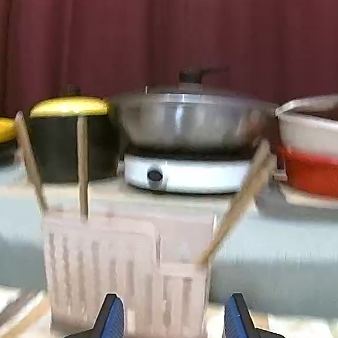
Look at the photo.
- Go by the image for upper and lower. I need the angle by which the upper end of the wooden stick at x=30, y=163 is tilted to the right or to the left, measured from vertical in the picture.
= 16° left
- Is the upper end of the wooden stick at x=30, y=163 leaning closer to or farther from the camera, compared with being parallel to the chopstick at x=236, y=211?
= farther
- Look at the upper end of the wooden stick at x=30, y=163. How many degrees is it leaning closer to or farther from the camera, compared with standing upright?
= 6° closer
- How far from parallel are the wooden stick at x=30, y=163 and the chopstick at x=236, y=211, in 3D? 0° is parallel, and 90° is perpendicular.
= 35°
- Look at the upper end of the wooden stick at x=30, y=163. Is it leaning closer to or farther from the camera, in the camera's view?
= closer
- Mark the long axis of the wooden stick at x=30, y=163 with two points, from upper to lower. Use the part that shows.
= x=17, y=112 and x=45, y=213
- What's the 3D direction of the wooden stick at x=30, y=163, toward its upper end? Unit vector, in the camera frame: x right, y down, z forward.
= (-0.16, -0.94, -0.30)
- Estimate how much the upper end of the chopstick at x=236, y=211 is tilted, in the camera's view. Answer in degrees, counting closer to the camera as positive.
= 37
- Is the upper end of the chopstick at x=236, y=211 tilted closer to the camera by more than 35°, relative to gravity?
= no
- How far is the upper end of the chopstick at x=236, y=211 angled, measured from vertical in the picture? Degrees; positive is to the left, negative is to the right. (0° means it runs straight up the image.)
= -33
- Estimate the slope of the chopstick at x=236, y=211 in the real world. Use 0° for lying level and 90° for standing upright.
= 55°
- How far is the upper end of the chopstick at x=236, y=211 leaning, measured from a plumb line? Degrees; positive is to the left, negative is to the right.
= -26
